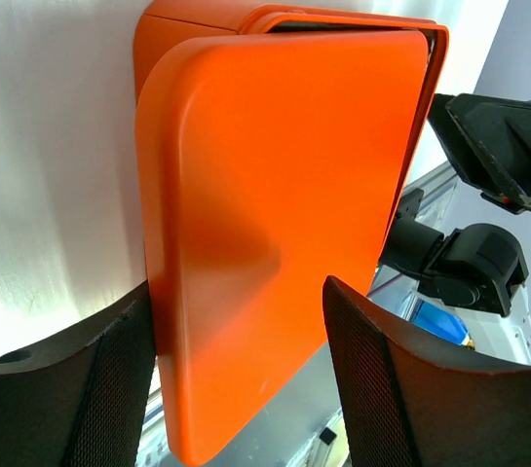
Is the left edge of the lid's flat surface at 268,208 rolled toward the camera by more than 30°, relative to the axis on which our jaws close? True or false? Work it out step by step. Normal (right, down, forward): x=0.78, y=0.38, z=-0.50
Line between the fingertips: x=1.00, y=0.00, z=0.05
Result: True
